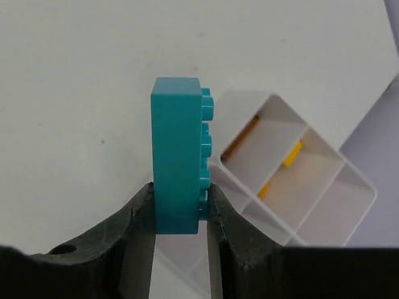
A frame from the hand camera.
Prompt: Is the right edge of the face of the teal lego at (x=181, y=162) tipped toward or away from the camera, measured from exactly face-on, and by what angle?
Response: toward by 4 degrees

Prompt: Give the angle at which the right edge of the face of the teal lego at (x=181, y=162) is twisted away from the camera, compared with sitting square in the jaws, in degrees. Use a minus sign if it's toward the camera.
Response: -1

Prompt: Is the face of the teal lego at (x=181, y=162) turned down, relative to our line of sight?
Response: yes

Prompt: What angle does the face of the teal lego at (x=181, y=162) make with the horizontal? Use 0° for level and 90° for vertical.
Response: 32 degrees

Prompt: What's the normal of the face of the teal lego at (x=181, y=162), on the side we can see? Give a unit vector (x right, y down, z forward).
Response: x=-0.01, y=0.39, z=-0.92

